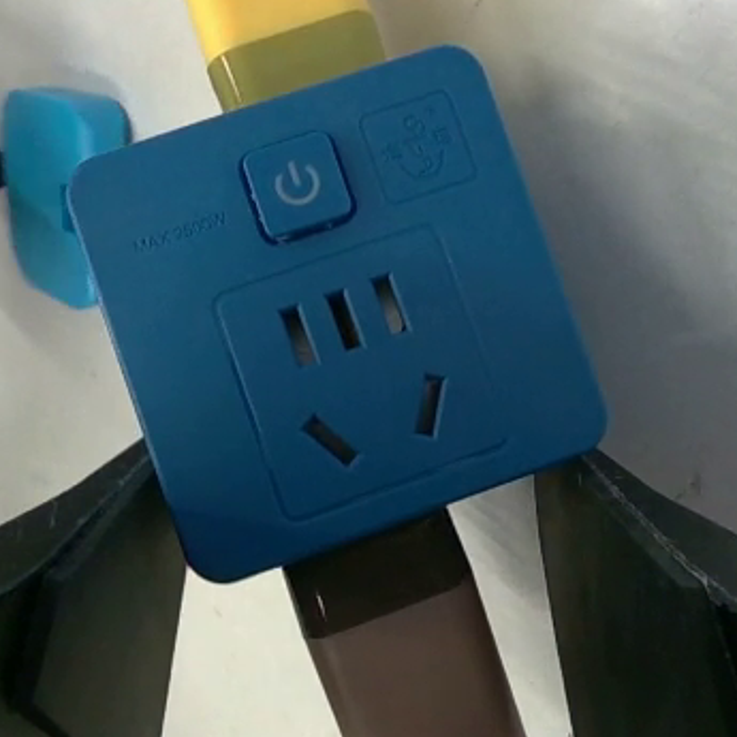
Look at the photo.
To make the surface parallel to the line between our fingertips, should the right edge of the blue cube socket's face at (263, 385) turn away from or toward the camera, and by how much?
Turn it 3 degrees toward the camera.
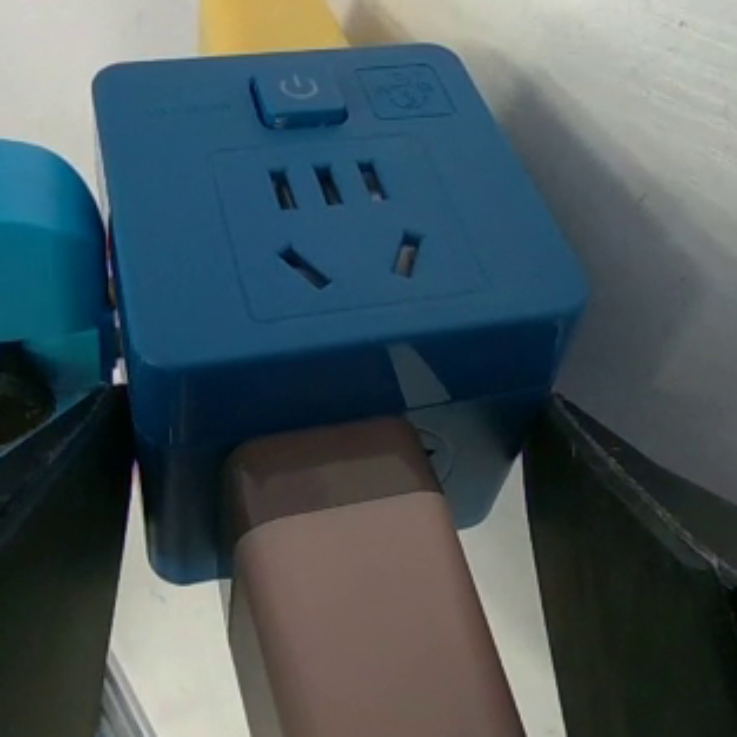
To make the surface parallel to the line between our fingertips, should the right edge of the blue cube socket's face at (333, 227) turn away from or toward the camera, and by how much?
Turn it 6 degrees toward the camera.
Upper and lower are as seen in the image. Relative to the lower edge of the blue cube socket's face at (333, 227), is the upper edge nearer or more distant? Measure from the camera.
More distant.
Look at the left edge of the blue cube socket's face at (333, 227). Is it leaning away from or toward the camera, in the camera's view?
Toward the camera.
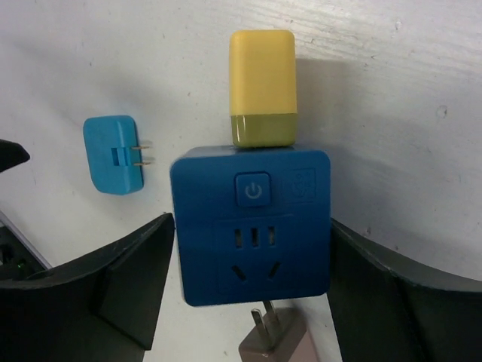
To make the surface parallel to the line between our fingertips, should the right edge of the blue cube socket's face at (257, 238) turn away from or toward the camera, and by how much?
Turn it 5 degrees toward the camera.
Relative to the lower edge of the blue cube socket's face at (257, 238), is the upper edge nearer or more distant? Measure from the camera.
Nearer.
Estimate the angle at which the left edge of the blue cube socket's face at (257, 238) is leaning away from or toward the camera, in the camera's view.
7 degrees toward the camera.
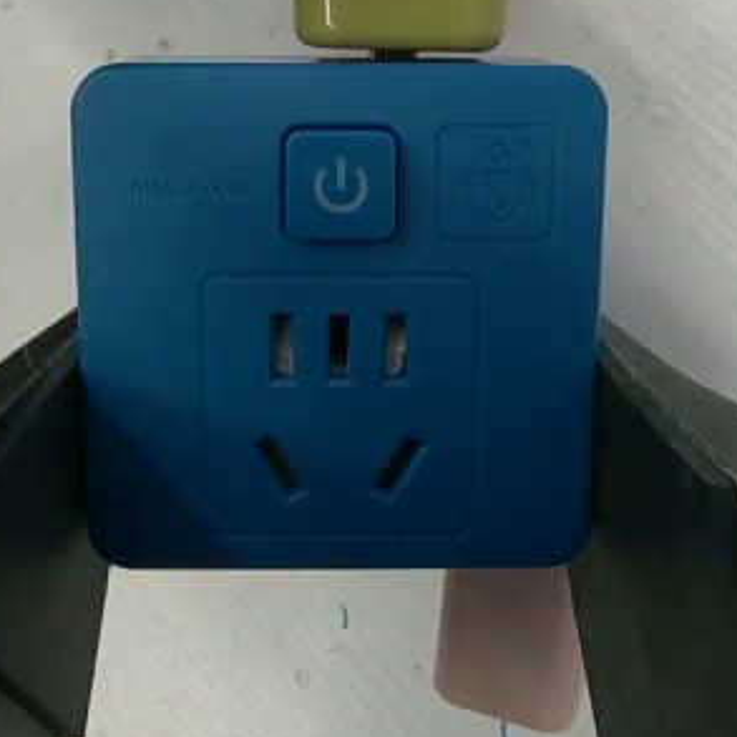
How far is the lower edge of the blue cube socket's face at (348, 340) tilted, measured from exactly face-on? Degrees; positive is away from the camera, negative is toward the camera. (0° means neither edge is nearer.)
14
